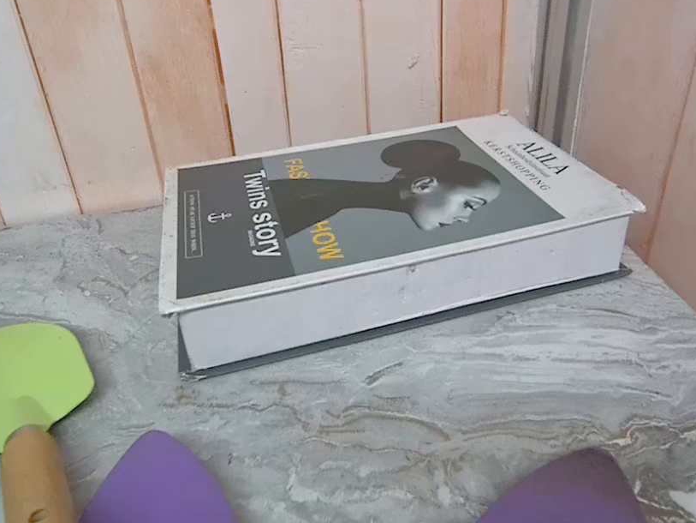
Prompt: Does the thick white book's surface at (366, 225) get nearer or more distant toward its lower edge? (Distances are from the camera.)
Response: Nearer.

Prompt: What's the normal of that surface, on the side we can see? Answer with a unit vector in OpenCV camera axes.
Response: [-0.07, -0.85, -0.53]

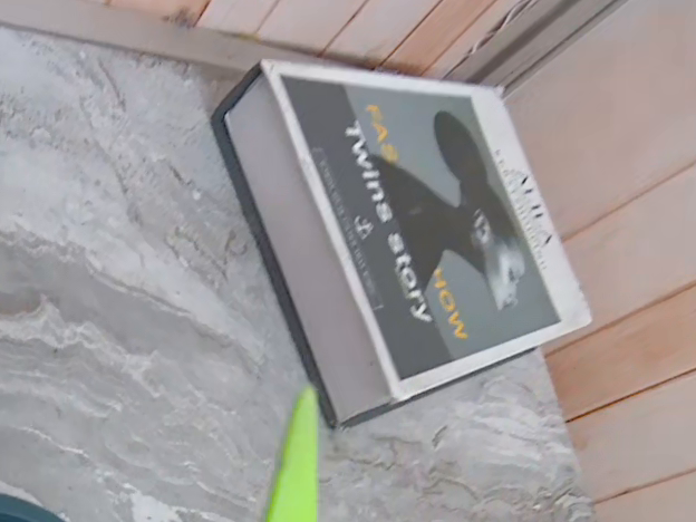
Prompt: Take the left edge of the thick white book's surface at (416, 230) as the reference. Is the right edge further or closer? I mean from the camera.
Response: Further.

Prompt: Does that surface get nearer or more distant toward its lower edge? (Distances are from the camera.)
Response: Nearer.

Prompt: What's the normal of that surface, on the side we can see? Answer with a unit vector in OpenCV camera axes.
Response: [0.73, -0.47, -0.50]

